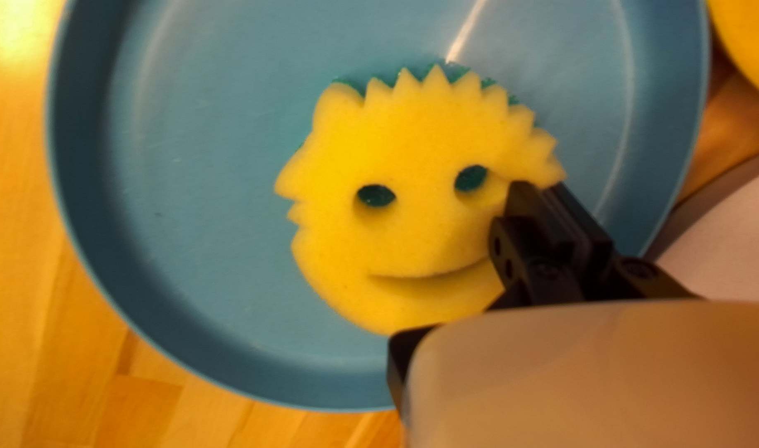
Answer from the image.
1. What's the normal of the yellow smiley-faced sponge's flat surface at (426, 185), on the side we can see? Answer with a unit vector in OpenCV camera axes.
x=0.06, y=0.40, z=-0.92
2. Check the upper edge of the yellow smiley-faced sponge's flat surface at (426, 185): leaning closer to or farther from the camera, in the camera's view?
closer to the camera
